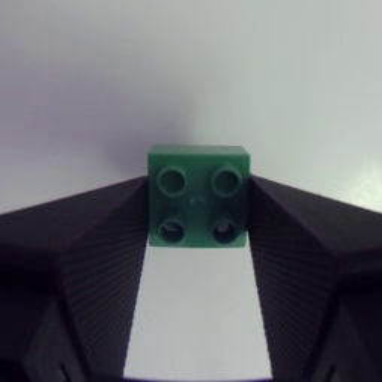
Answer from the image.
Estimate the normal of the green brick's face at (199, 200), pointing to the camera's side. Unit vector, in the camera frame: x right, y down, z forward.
[0.00, 0.29, -0.96]
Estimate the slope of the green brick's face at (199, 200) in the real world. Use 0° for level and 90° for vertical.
4 degrees
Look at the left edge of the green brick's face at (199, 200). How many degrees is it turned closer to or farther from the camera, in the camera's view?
closer to the camera by 1 degree
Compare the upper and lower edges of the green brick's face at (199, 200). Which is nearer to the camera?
the upper edge
